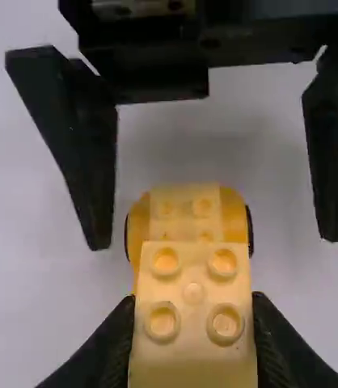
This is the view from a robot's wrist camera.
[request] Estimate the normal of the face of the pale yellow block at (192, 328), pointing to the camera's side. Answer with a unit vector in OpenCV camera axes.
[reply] [-0.09, -0.51, -0.85]
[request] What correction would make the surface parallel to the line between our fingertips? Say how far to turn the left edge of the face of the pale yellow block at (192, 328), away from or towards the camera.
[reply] Turn it 1 degree towards the camera.
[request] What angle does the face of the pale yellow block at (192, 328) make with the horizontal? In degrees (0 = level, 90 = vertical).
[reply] 2 degrees.
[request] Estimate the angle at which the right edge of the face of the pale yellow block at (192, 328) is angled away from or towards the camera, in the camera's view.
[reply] 2 degrees towards.
